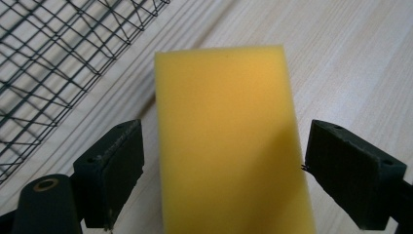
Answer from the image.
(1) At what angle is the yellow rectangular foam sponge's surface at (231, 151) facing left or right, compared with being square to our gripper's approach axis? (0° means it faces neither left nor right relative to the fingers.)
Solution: 4 degrees right
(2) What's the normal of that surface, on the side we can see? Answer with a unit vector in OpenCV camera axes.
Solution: (0.06, -0.17, -0.98)
